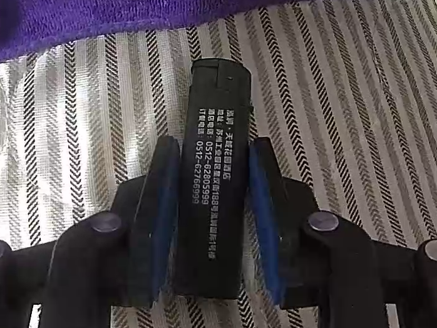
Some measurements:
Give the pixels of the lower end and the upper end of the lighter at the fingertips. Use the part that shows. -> 203,298 and 225,58
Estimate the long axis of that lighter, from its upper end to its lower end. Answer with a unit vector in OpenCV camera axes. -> [-0.09, 0.99, -0.10]
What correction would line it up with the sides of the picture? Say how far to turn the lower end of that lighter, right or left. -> Turn it right by 5 degrees
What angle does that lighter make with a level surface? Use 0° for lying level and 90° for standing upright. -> 7 degrees
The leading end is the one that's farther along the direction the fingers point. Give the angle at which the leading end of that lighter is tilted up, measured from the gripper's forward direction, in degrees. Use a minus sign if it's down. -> 52
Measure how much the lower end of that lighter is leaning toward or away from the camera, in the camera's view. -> Toward by 4 degrees
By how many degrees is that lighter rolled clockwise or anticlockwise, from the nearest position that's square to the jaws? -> Clockwise by 6 degrees
